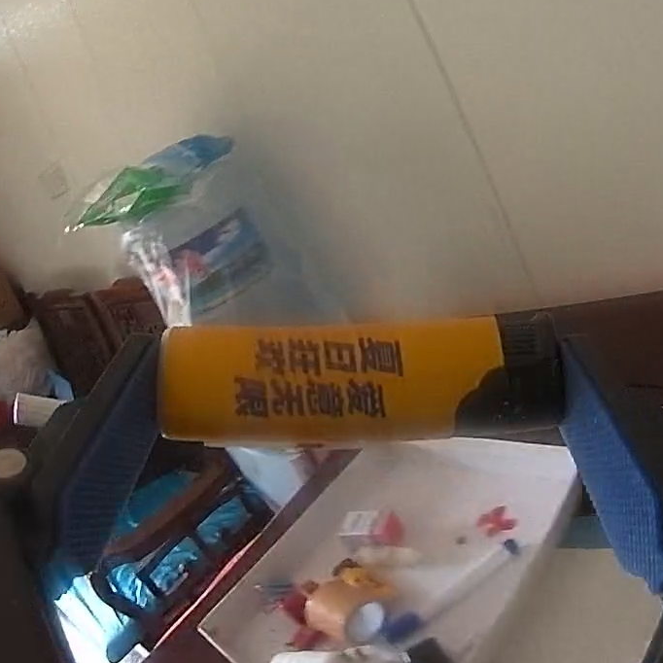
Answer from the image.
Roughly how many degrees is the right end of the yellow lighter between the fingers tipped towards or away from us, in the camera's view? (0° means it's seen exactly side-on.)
towards by 1°
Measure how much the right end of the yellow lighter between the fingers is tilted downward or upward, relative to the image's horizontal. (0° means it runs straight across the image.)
up by 3°
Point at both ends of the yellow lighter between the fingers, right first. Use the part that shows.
(561, 367) and (158, 390)
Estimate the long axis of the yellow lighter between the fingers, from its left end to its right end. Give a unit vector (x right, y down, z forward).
[1.00, -0.05, -0.06]
